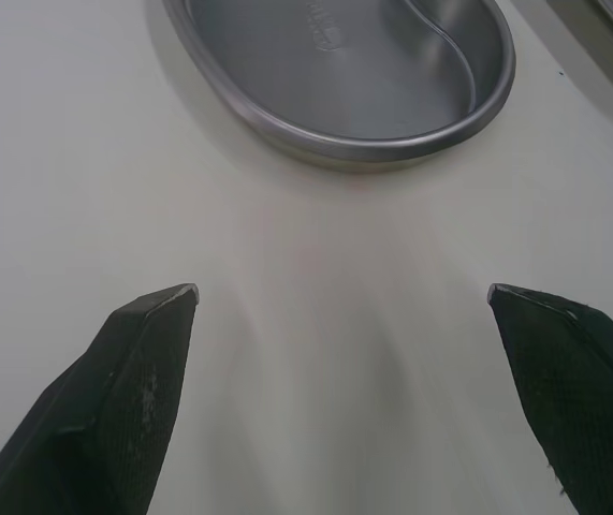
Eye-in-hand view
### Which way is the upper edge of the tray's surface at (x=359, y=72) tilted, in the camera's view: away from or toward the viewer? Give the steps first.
Normal (right, down, forward): [0.01, -0.34, -0.94]
Result: Away.

